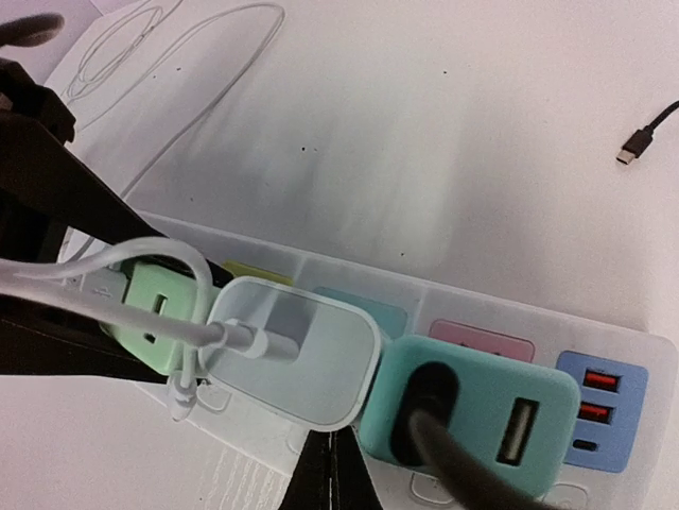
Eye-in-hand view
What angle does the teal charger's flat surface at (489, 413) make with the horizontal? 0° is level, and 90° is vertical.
4 degrees.
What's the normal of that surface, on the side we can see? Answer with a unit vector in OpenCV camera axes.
(-0.22, -0.32, -0.92)
